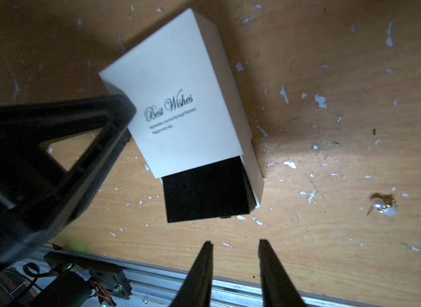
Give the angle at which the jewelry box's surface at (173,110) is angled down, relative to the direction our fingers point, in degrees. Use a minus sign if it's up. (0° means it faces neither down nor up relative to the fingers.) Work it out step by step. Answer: Normal (right, down, forward): [-0.35, 0.40, -0.85]
Fingers: [0.11, -0.45, 0.89]
Result: -2
